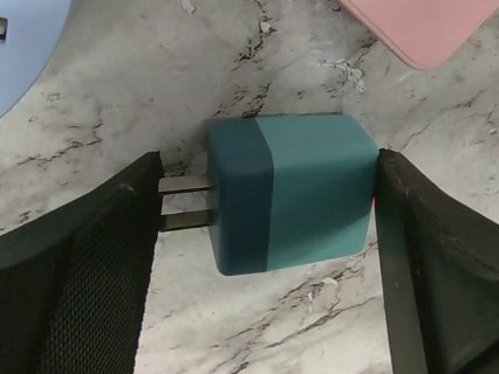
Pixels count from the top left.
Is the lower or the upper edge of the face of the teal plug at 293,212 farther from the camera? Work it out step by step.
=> Normal (right, down, forward): [0.23, 0.53, -0.82]
Result: Lower.
